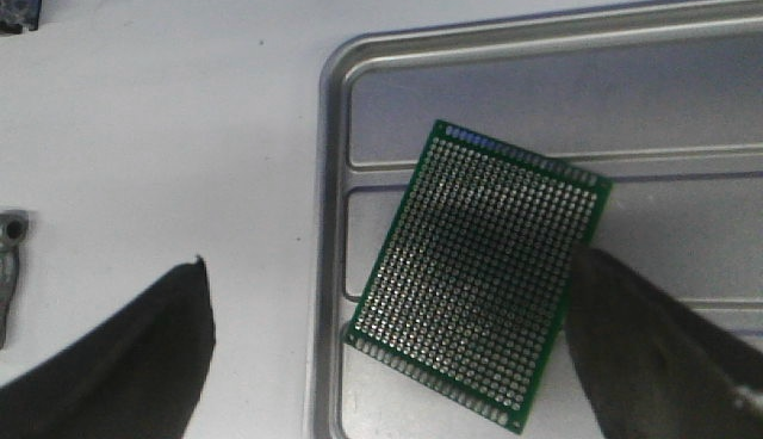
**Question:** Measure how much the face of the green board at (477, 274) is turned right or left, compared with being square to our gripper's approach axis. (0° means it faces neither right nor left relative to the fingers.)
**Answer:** Left by 17°

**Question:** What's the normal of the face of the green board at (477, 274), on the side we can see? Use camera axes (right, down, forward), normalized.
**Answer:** x=-0.25, y=-0.15, z=-0.96

